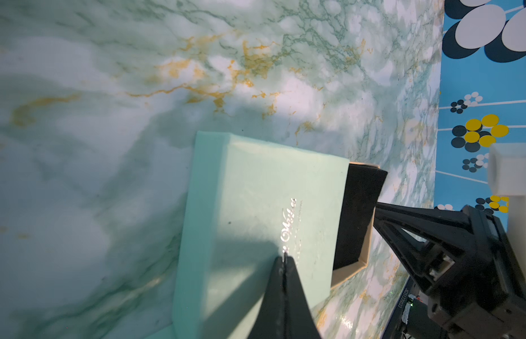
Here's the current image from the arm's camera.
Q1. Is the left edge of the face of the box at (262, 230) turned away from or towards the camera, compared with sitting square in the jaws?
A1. Towards.

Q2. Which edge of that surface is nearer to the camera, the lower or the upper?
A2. Upper.

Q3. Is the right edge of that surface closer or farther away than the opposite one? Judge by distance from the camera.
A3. Farther away.

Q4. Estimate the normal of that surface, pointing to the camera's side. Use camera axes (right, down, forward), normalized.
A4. [0.58, 0.15, -0.80]

